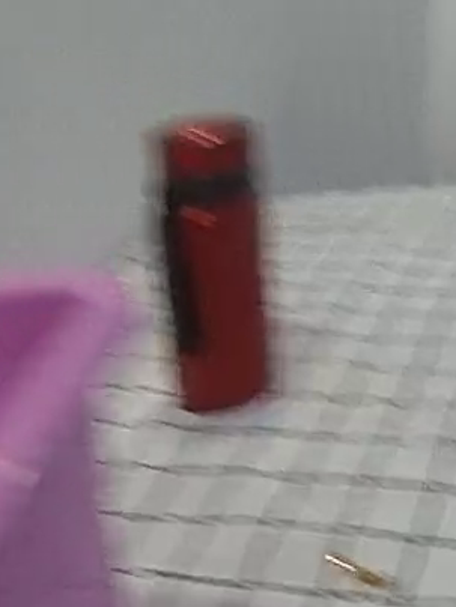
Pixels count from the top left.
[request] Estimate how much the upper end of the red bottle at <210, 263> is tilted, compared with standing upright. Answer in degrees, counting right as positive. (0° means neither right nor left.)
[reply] -1
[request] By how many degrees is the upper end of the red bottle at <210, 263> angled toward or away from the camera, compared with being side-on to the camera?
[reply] Toward the camera by 18°
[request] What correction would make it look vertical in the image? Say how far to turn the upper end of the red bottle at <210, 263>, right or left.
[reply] Turn it right by 6°
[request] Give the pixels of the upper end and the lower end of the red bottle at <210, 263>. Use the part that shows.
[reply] <198, 119> and <228, 408>
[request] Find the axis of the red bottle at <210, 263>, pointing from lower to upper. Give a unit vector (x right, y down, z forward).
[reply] x=-0.13, y=-0.93, z=-0.34
